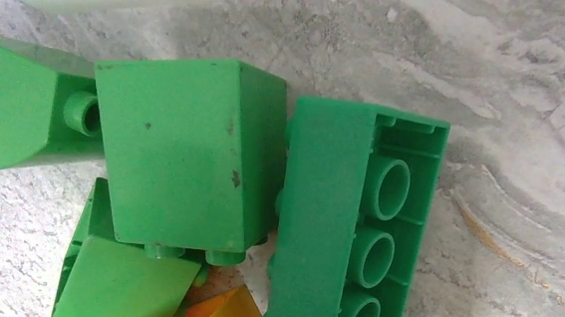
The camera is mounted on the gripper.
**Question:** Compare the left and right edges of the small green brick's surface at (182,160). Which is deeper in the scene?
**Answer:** left

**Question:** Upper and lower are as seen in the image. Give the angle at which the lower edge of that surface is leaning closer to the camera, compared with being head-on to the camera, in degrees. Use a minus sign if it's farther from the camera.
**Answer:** -6

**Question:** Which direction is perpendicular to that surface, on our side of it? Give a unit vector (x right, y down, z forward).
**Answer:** [-0.28, 0.07, -0.96]

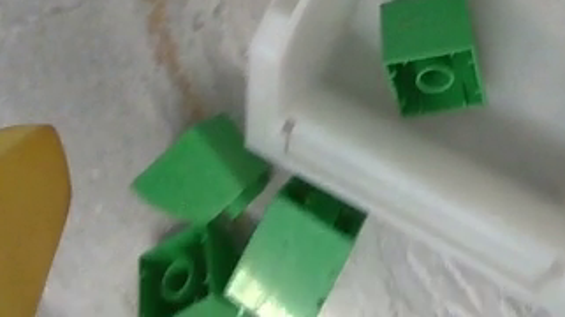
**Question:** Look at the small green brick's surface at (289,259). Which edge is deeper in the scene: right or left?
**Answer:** left

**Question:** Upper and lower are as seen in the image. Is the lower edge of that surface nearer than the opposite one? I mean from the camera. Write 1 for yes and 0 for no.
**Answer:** 0

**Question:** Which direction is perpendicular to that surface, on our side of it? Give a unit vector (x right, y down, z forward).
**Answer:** [-0.27, 0.22, -0.94]

